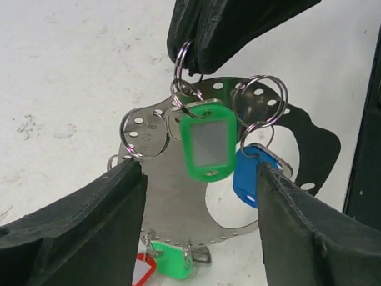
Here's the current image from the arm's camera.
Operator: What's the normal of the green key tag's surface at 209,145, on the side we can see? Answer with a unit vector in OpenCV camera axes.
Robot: x=0.01, y=0.39, z=-0.92
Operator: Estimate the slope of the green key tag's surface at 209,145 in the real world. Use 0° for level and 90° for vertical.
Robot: 59 degrees
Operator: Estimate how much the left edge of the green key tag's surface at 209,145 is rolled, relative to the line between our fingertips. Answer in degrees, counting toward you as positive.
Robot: 4
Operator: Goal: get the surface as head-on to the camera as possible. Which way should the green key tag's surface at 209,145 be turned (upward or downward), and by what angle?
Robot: turn it up by 23 degrees
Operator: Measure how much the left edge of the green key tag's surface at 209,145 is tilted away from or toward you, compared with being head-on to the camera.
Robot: toward by 4 degrees
